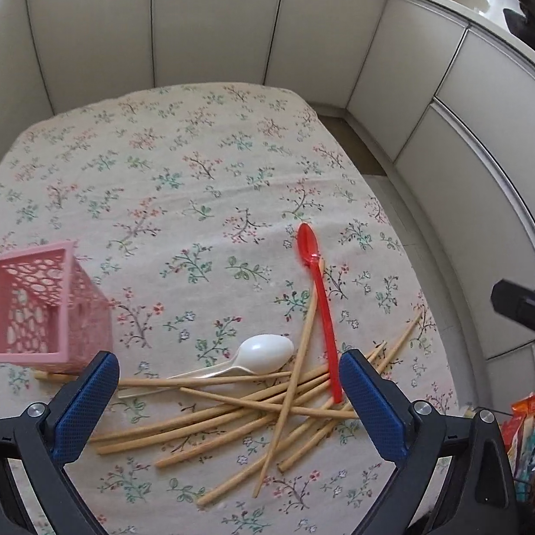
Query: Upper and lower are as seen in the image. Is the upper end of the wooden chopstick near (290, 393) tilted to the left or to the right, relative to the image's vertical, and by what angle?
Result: 17° to the right
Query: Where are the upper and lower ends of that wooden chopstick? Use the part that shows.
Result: (317, 284) and (253, 497)
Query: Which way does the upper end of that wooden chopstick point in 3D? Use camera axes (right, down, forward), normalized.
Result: [0.26, -0.84, 0.48]
